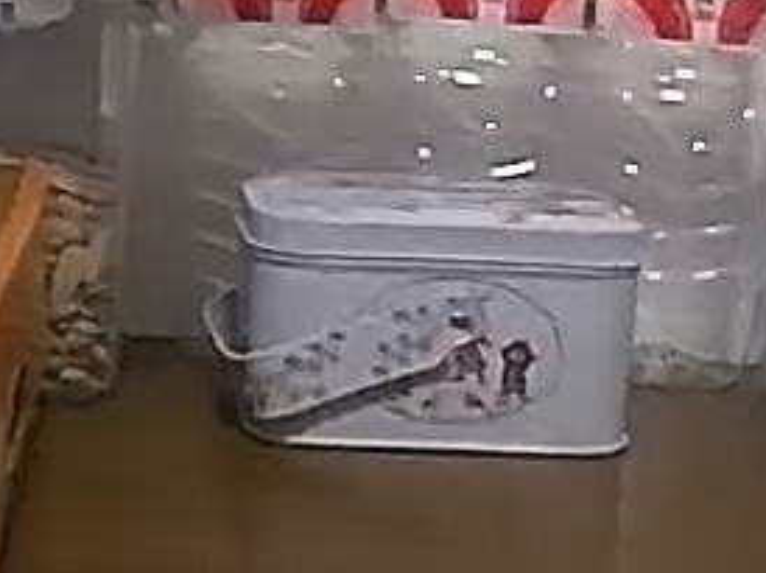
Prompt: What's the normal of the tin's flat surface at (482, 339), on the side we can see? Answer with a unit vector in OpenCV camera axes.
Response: [0.15, 0.15, -0.98]

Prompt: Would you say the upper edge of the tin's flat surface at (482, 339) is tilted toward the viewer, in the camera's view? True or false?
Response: True

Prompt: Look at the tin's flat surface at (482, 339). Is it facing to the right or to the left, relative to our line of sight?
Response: To the right

